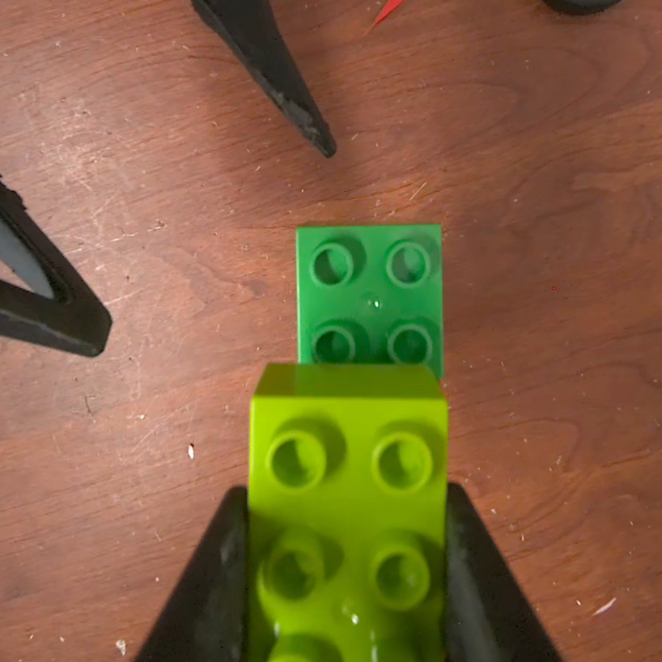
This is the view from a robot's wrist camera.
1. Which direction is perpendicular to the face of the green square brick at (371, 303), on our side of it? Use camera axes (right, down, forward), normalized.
x=0.06, y=0.11, z=-0.99
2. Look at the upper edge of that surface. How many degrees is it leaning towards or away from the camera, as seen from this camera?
Towards by 3°
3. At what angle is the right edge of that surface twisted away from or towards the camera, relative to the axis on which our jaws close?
Away by 5°
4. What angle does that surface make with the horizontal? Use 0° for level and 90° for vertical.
9°
